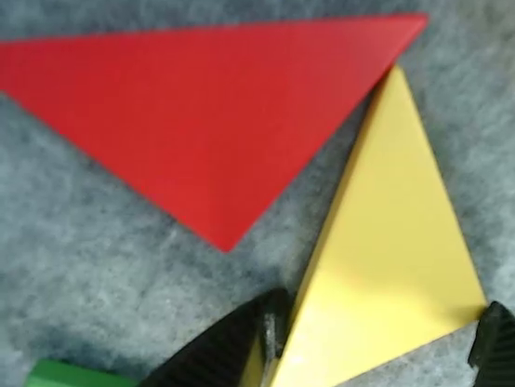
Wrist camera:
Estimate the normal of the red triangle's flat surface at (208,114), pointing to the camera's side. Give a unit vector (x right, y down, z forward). x=-0.11, y=0.29, z=-0.95
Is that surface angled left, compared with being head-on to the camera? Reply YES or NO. YES
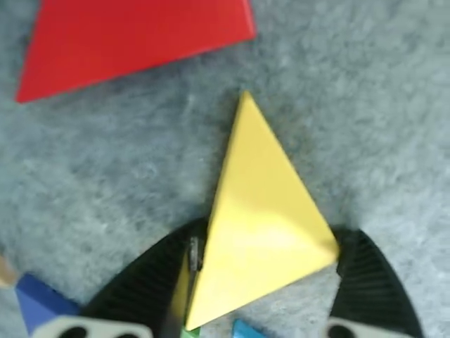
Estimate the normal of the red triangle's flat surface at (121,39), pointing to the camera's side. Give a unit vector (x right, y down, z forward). x=-0.03, y=0.47, z=-0.88
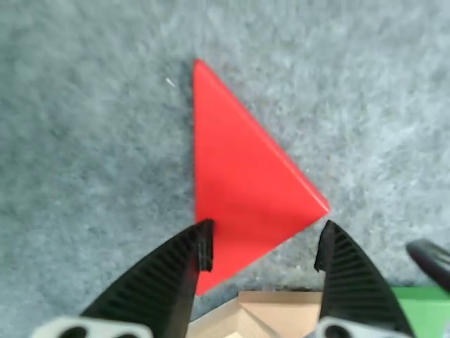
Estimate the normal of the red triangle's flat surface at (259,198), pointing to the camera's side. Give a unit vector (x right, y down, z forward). x=-0.13, y=0.36, z=-0.92
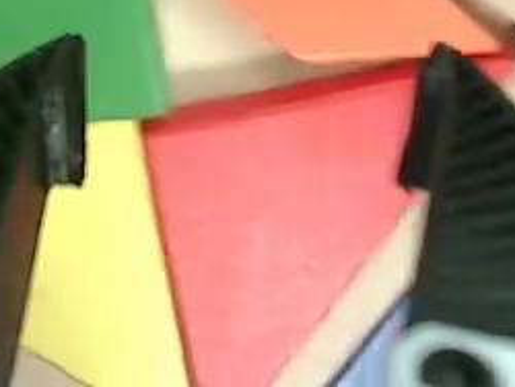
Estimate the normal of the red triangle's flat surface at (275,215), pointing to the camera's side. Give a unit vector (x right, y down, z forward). x=0.13, y=0.47, z=-0.87
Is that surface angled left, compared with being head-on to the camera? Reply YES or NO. NO
